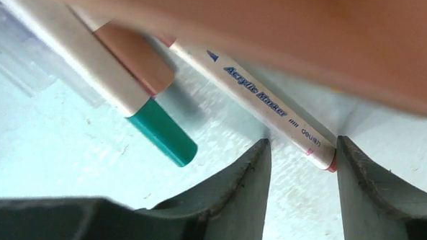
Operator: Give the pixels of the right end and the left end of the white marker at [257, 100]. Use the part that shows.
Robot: [340, 163] and [167, 31]
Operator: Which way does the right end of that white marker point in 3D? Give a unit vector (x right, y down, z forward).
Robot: (0.80, 0.56, 0.22)
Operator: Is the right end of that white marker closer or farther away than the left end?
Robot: Farther away
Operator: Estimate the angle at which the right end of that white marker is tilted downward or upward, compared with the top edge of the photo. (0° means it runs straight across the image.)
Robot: Downward by 37 deg
